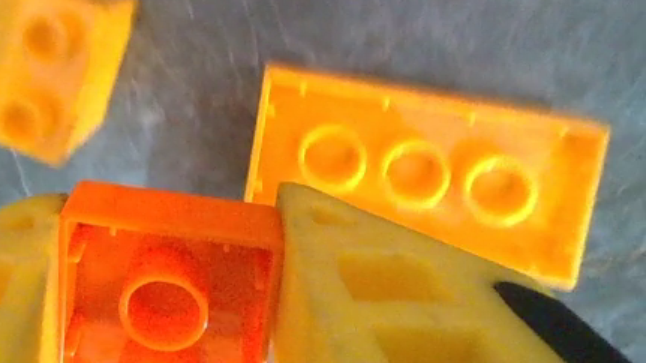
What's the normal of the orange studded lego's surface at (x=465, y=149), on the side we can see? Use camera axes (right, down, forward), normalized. x=0.04, y=0.36, z=-0.93
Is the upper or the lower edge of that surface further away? lower
